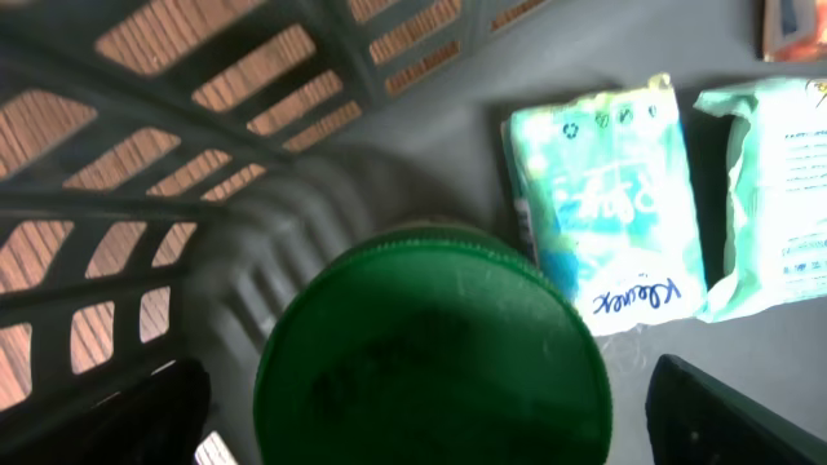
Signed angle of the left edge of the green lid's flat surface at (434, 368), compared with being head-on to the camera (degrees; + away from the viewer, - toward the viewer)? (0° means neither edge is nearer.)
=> 0
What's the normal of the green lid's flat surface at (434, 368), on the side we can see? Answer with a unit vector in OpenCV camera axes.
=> [-0.04, 0.06, -1.00]
